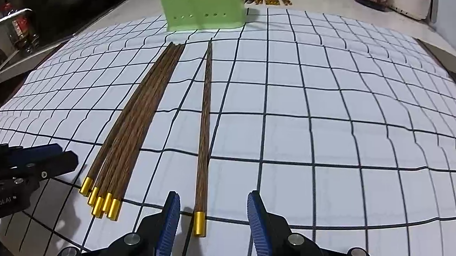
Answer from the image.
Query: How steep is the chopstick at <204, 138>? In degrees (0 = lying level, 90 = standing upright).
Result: 0°
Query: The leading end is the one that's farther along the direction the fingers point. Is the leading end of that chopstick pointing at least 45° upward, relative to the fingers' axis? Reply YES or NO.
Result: NO
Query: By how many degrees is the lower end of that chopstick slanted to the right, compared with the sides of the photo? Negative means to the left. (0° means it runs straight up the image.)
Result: -3
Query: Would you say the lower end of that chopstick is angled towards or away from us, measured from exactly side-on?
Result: towards
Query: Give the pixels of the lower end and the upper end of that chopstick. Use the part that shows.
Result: <199, 236> and <210, 40>
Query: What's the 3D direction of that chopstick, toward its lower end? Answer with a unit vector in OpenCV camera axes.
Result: x=0.03, y=0.74, z=-0.67
